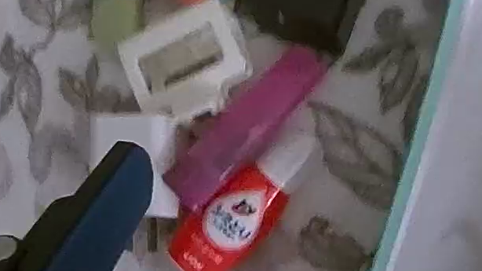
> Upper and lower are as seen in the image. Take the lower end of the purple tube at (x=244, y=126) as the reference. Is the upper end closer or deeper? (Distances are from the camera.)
deeper
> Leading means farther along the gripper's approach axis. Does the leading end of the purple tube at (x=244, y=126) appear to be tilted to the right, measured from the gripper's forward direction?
yes
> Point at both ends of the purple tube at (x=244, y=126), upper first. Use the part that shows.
(x=316, y=51) and (x=173, y=199)
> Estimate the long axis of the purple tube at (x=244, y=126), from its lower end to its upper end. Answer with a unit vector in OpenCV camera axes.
x=0.68, y=-0.71, z=0.20
